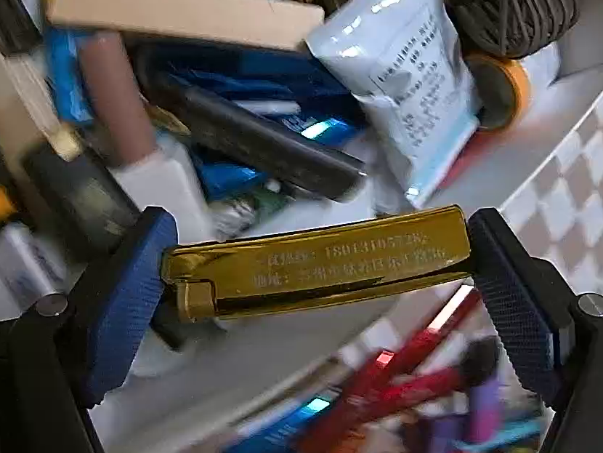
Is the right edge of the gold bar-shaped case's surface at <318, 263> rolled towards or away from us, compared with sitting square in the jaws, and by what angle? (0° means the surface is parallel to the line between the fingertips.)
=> 0°.
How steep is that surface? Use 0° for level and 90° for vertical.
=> 33°.
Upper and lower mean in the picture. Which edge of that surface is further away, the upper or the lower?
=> The upper edge.
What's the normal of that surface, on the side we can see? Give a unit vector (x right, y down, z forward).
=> x=-0.04, y=-0.36, z=-0.93
